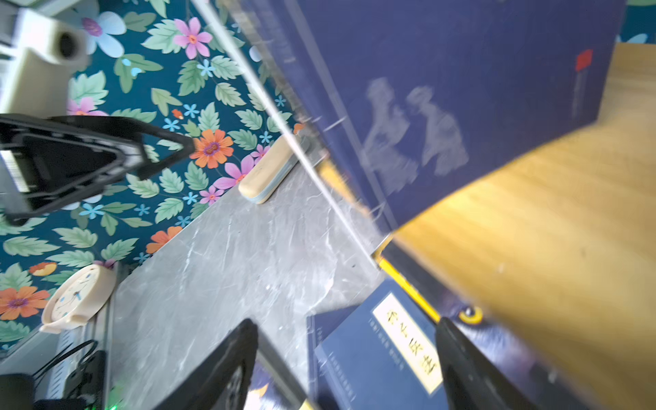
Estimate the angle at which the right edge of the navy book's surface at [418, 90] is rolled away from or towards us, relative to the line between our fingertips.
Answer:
Away from us by 10 deg
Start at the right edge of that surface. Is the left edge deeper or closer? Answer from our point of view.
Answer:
Closer
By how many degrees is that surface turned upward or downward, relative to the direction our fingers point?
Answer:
Downward by 6 deg
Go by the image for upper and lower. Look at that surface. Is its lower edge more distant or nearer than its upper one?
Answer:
More distant
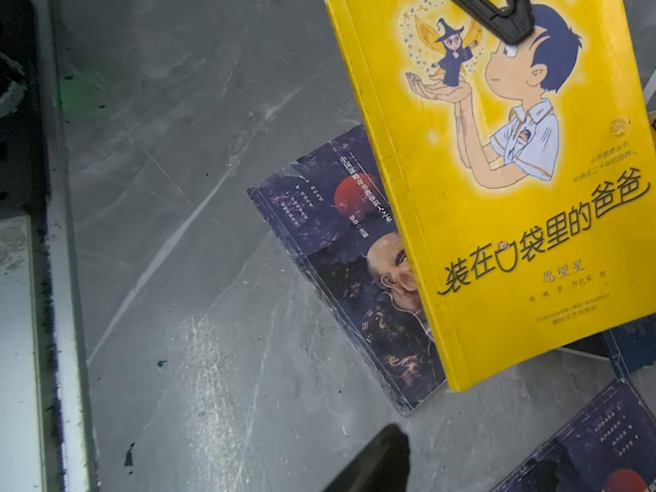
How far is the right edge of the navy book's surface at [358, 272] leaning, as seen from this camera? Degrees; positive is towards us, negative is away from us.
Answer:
10
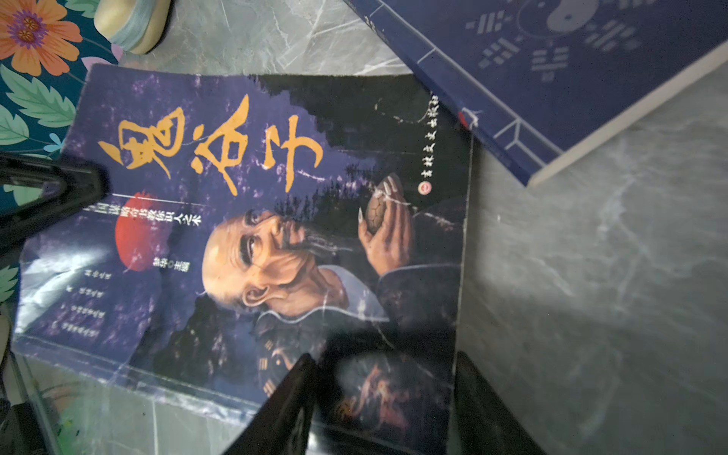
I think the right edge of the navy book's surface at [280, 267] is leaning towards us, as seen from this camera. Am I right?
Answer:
Yes
